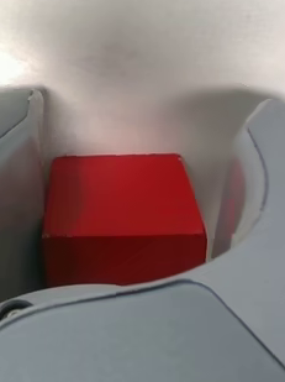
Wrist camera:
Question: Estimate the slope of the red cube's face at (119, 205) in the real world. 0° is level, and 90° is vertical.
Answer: 89 degrees.

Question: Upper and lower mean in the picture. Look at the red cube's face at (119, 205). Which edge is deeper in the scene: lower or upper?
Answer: The upper edge.

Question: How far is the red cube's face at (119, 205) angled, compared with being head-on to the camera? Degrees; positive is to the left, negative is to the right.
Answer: -3

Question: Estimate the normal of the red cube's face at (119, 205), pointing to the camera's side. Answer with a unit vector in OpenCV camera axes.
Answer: x=0.05, y=-0.83, z=-0.56

